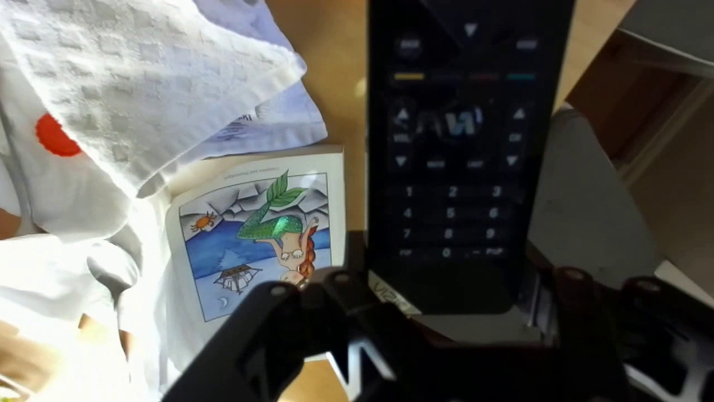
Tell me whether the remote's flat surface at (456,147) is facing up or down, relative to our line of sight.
down
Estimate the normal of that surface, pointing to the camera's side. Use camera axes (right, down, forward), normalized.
x=-0.01, y=0.42, z=-0.91
